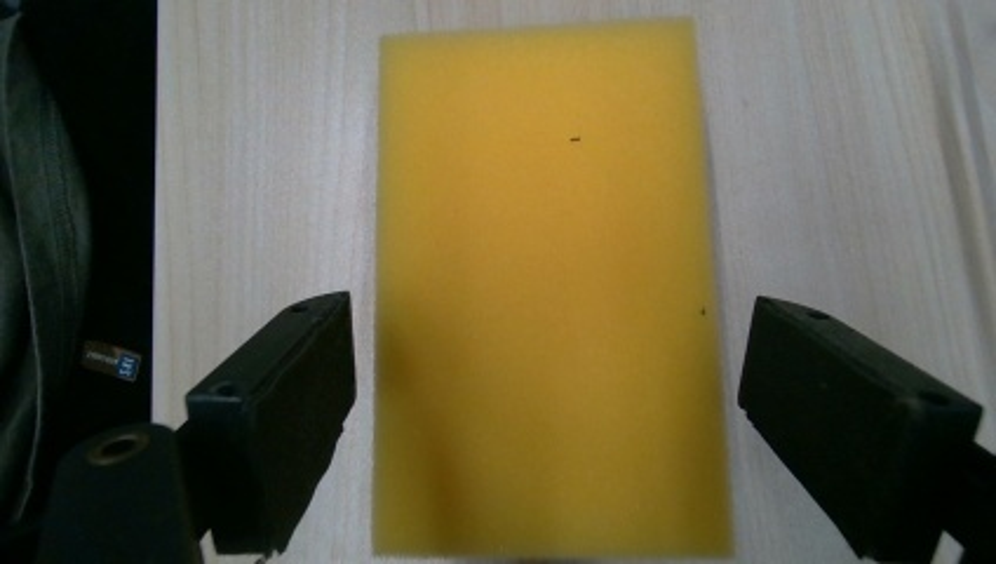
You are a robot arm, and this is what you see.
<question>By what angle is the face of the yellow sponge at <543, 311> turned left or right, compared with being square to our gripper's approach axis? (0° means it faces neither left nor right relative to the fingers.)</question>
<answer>5 degrees left</answer>
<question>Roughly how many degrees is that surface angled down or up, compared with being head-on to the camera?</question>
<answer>4 degrees up</answer>
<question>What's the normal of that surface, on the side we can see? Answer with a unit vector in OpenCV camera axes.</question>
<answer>[-0.07, -0.12, -0.99]</answer>
